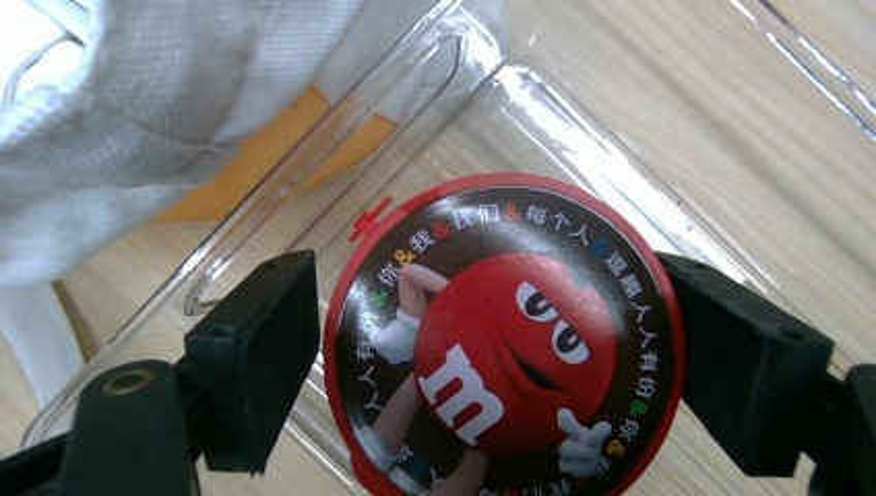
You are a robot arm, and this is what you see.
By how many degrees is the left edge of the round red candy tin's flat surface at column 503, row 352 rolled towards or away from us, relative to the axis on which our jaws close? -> 1° away
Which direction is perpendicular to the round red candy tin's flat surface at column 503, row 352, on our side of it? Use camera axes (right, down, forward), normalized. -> x=-0.01, y=0.00, z=-1.00
